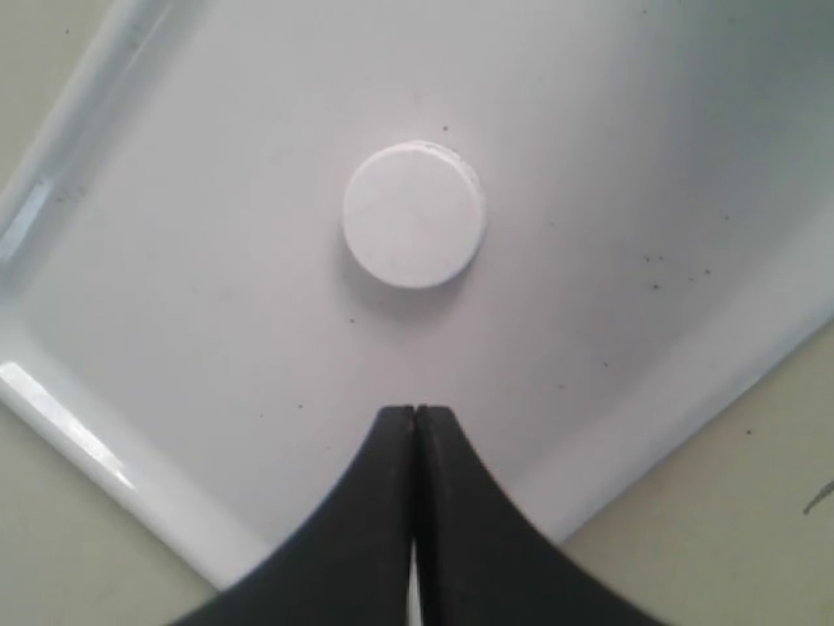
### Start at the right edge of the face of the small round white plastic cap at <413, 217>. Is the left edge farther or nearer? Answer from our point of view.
Farther

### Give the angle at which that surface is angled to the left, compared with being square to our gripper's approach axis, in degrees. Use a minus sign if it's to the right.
10

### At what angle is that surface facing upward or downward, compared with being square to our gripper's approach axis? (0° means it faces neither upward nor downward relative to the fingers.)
Upward by 7 degrees

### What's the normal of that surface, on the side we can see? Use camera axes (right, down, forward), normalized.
(-0.17, 0.27, -0.95)

